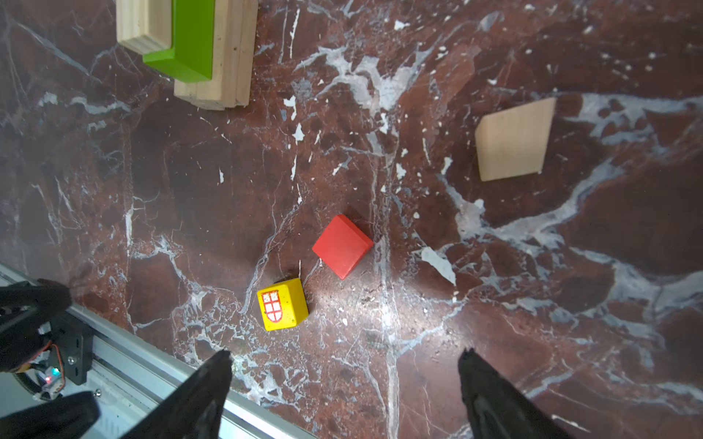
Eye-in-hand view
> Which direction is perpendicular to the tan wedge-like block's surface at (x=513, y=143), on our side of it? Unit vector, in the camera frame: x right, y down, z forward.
[-0.12, 0.73, -0.67]
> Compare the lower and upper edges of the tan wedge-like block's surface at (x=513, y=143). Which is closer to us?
Upper
